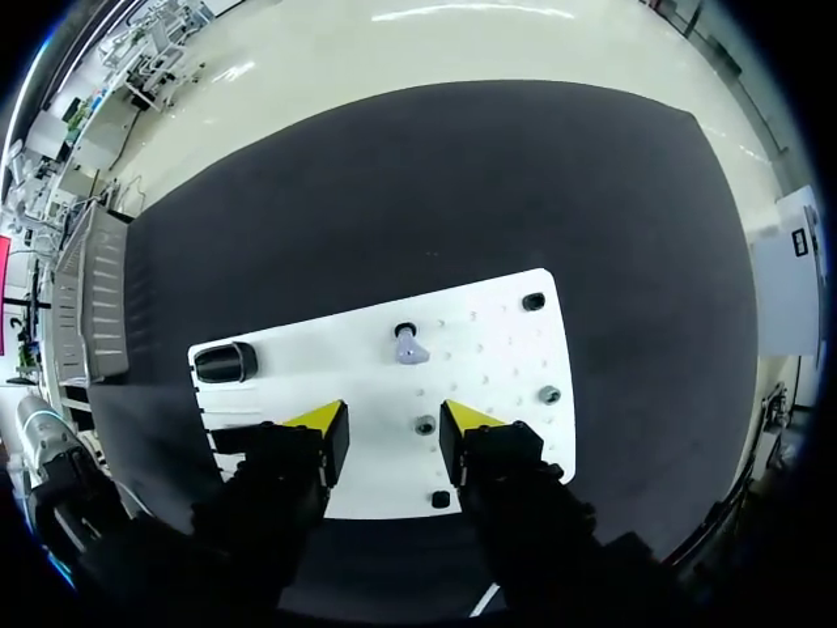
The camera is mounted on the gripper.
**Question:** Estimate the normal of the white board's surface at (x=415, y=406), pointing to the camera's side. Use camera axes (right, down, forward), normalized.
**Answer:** (-0.08, -0.04, -1.00)

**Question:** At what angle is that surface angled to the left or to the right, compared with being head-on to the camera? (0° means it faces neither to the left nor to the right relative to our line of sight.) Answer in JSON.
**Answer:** {"direction": "left", "degrees": 5}

